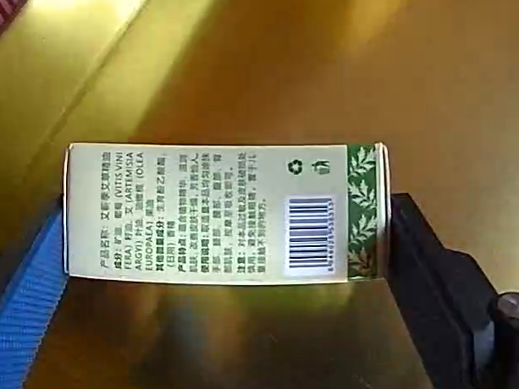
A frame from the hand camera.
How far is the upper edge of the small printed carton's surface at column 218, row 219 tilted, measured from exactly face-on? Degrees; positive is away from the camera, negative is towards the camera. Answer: 3
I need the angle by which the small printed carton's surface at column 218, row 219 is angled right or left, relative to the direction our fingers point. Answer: 6 deg left
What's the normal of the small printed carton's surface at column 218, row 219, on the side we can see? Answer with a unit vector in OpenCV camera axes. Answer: (-0.02, -0.10, -0.99)
